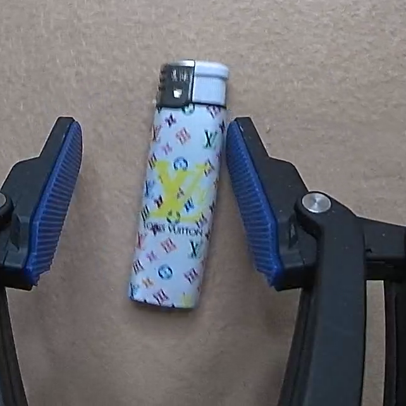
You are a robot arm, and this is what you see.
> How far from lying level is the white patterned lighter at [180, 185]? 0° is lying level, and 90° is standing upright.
4°.
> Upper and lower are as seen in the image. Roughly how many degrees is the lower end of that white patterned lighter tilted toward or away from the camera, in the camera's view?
Away from the camera by 7°.
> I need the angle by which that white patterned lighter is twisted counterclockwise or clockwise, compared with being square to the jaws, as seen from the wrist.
Clockwise by 8°.
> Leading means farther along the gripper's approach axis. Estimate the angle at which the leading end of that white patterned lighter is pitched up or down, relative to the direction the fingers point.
Up by 58°.
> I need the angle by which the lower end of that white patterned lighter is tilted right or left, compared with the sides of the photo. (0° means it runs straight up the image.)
Left by 8°.
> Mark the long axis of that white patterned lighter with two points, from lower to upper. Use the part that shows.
[162, 307] and [195, 60]
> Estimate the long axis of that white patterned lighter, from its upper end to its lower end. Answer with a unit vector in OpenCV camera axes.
(-0.12, 0.98, 0.14)
